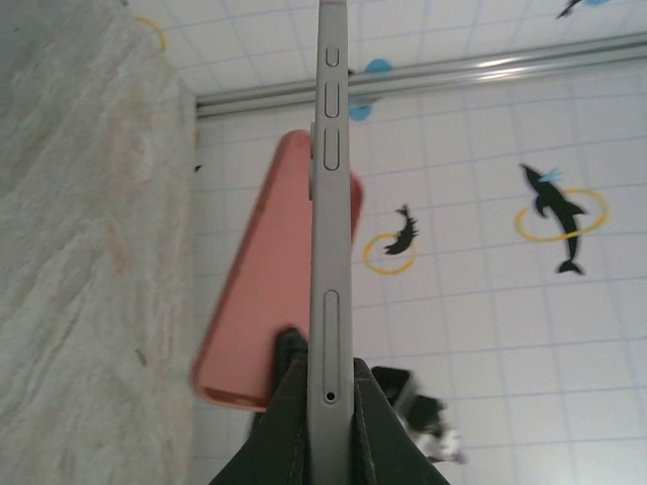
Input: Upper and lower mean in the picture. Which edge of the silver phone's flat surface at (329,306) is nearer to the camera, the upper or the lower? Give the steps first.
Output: Normal (right, down, forward): x=0.10, y=-0.38, z=-0.92
Result: Lower
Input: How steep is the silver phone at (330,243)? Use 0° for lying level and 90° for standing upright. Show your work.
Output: Ends: upper (330,0); lower (331,484)
Axis, lower to upper (right, down, forward): x=0.00, y=-0.92, z=0.38
Up: x=0.99, y=-0.09, z=-0.11
Result: 3 degrees
